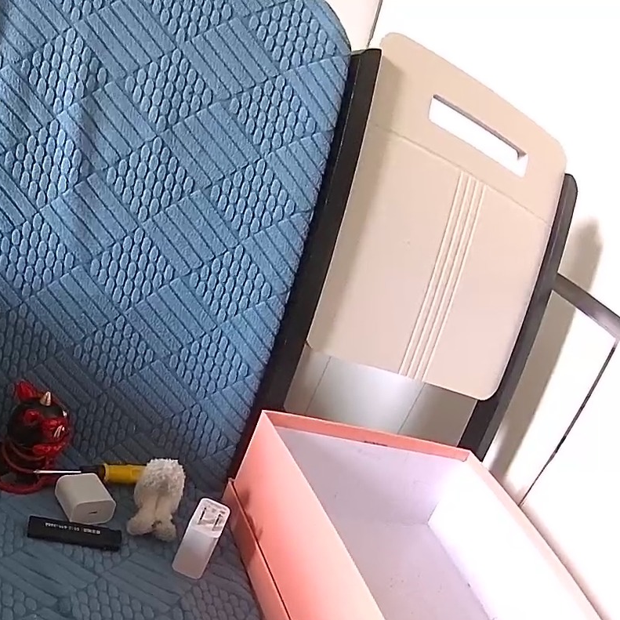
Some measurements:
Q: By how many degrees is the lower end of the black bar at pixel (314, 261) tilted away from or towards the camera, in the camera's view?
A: 4 deg away
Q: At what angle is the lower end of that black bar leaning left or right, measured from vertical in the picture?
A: 17 deg left
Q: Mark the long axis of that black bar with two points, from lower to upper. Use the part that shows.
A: (239, 480) and (371, 46)
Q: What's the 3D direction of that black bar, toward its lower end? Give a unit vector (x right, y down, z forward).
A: x=-0.33, y=0.93, z=0.14
